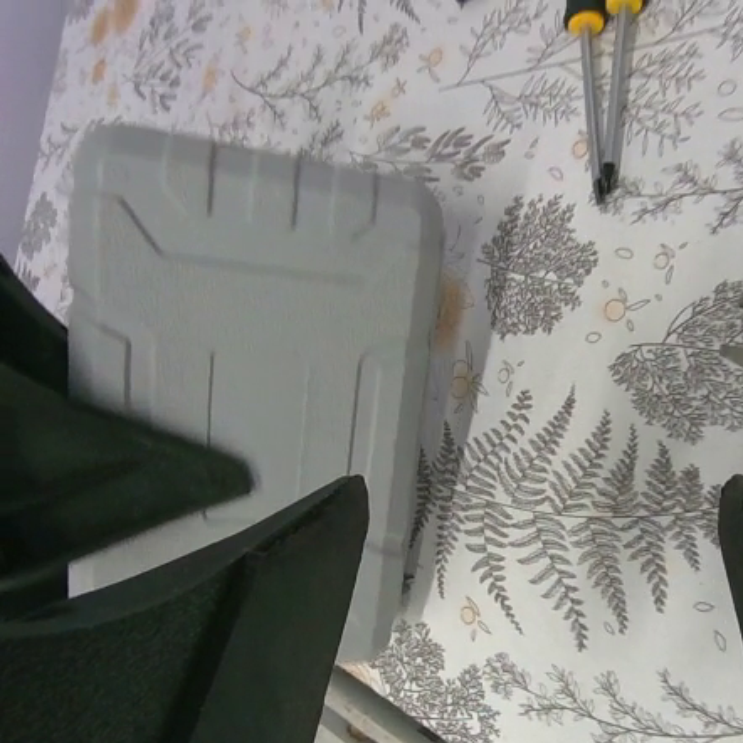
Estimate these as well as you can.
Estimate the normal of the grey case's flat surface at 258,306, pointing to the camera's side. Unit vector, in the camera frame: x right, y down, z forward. [0.07, 0.20, -0.98]
